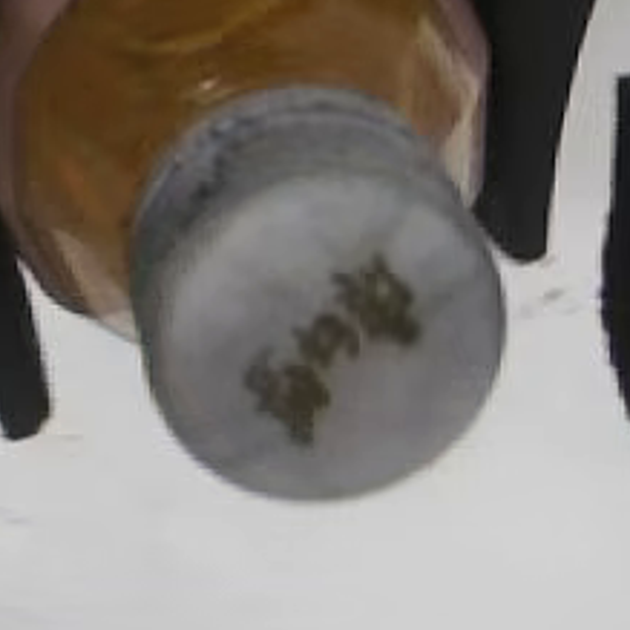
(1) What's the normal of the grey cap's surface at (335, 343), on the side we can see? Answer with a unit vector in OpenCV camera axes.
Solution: x=0.19, y=0.41, z=-0.89
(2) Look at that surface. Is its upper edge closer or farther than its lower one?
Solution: closer
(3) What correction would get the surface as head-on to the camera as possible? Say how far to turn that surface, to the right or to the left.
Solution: turn it to the left by 13 degrees
